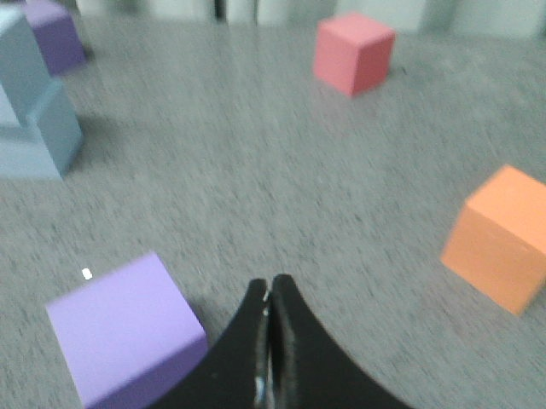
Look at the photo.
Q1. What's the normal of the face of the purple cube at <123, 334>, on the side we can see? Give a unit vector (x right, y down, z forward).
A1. x=0.05, y=-0.68, z=-0.73

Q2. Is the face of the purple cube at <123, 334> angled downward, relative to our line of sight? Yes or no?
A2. no

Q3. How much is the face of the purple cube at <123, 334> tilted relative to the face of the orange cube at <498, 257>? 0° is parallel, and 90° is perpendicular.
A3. 89 degrees

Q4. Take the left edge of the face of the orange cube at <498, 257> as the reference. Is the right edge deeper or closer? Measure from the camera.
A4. closer

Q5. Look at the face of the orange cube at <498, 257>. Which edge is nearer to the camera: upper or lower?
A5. upper

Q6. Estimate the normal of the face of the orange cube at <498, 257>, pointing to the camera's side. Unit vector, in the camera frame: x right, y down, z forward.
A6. x=-0.76, y=0.44, z=-0.48

